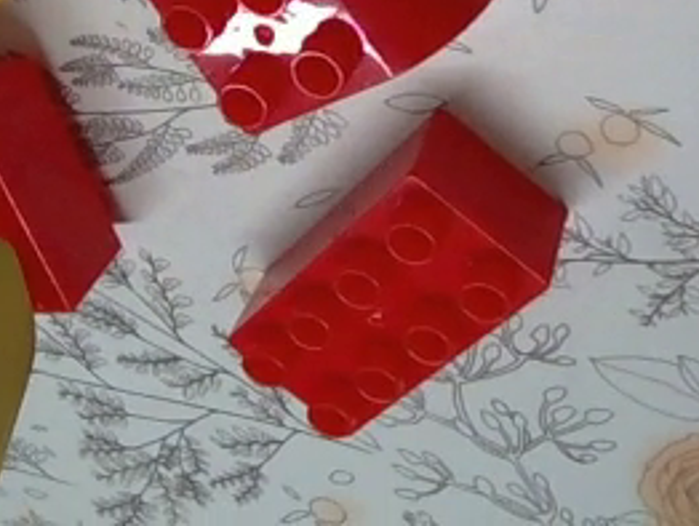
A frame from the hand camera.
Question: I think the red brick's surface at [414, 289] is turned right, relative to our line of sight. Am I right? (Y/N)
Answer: N

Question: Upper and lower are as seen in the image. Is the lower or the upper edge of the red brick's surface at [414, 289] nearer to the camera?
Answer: Upper

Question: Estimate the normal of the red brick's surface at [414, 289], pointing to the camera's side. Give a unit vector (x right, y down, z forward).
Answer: [-0.34, 0.61, -0.71]

